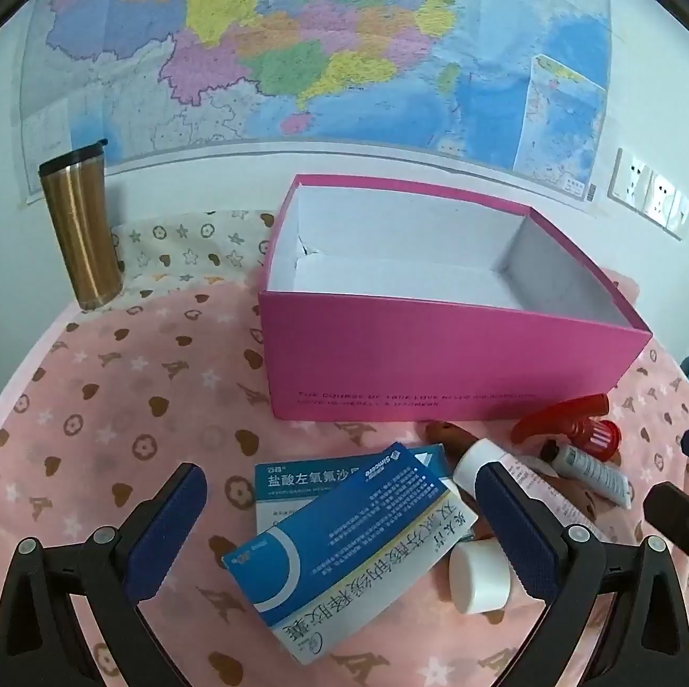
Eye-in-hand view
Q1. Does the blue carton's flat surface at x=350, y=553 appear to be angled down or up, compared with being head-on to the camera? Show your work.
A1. Normal (right, down, forward): x=0.09, y=-0.74, z=-0.67
Result: up

